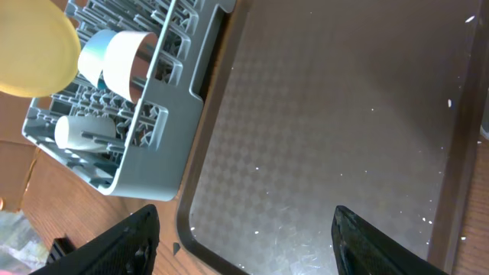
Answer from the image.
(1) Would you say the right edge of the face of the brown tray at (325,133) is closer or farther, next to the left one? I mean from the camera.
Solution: closer
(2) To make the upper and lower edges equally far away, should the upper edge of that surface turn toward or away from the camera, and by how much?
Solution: turn it 14° toward the camera
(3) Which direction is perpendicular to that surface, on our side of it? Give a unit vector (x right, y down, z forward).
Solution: x=-0.56, y=-0.22, z=-0.80
